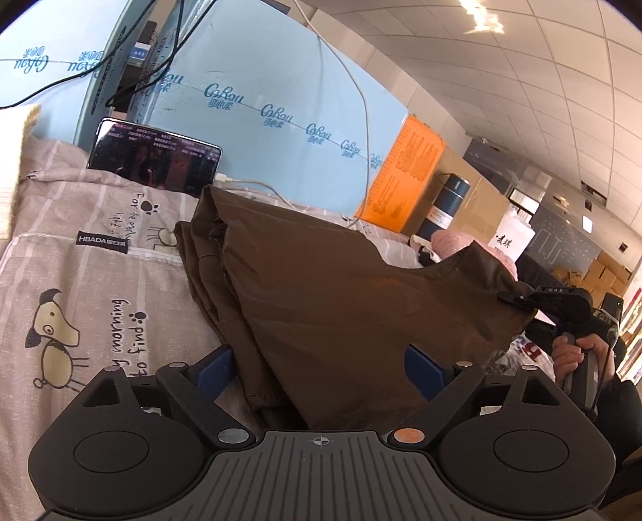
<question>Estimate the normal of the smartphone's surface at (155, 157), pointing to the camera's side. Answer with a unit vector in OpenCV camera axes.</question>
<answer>[0.63, 0.32, -0.70]</answer>
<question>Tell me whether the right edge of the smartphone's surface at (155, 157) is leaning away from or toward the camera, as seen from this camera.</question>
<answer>away</answer>
